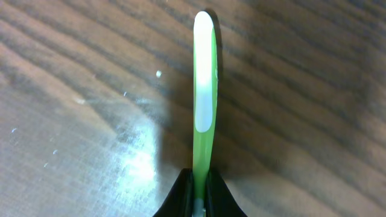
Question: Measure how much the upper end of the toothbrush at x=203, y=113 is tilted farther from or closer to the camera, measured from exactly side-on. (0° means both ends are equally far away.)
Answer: Closer to the camera by 6 deg.

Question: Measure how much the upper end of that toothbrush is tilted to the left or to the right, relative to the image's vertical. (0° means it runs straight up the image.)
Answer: To the right by 3 deg.

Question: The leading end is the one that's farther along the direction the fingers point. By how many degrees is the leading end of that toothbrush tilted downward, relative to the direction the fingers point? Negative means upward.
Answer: -67

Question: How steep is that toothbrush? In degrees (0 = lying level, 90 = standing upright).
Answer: 6 deg.

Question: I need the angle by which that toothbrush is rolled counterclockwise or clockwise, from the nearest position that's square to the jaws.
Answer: Clockwise by 2 deg.

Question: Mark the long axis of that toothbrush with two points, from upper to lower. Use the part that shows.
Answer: x=208, y=11 and x=198, y=216

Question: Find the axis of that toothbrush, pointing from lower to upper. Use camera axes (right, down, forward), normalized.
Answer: (0.04, -1.00, -0.05)

